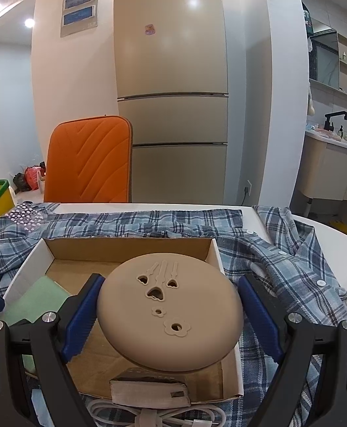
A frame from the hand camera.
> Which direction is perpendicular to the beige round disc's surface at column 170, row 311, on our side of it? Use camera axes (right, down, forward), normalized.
x=0.08, y=-0.89, z=-0.45
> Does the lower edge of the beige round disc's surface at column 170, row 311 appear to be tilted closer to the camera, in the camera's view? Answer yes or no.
yes
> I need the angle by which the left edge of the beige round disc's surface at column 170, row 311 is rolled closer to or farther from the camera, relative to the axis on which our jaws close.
closer by 4 degrees
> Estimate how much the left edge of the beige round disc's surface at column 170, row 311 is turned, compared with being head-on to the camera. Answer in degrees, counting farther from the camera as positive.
-5
